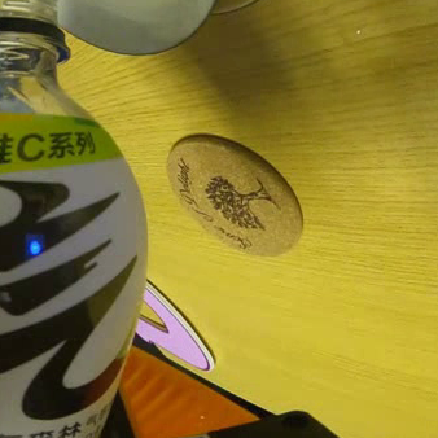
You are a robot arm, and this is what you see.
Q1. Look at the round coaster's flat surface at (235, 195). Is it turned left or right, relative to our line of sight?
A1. left

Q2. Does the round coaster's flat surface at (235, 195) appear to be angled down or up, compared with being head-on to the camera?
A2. down

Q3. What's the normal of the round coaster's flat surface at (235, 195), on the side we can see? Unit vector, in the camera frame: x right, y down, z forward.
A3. x=-0.57, y=0.67, z=-0.47

